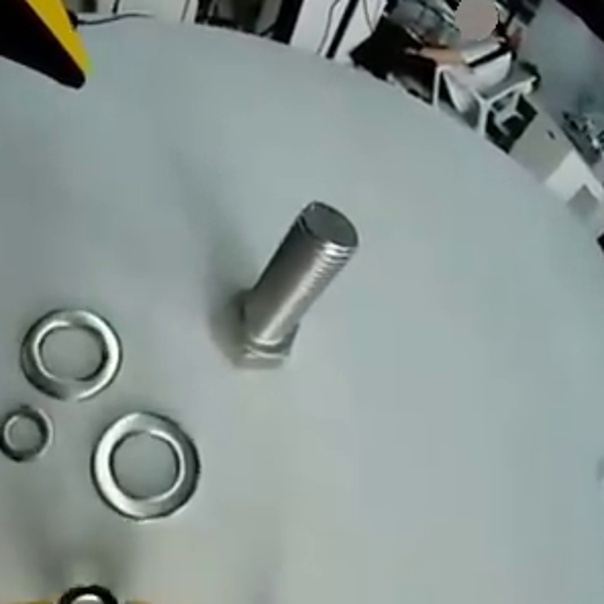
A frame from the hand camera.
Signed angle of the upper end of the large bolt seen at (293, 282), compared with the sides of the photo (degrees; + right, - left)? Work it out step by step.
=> Ends: upper (337, 211); lower (246, 352)
Result: 33
